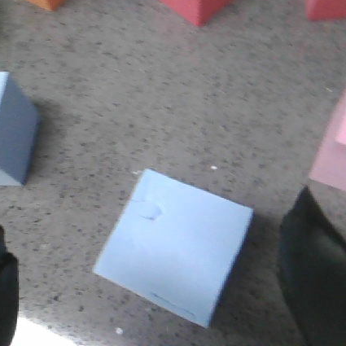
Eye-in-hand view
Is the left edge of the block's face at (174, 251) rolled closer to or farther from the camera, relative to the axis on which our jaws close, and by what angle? 8 degrees farther from the camera
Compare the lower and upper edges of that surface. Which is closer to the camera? the lower edge
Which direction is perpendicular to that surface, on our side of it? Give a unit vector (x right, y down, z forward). [-0.07, -0.37, -0.93]
